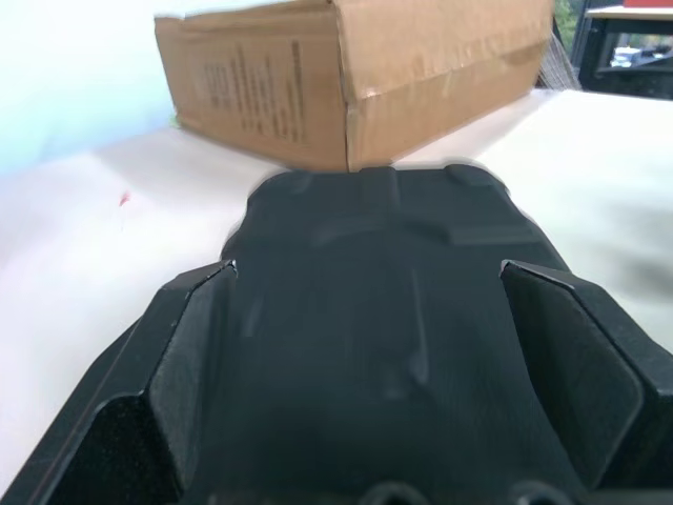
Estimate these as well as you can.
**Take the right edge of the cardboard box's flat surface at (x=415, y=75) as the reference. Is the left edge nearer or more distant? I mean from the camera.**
Nearer.

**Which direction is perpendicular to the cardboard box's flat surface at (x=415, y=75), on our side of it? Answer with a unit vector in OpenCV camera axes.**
(0.73, 0.27, -0.63)

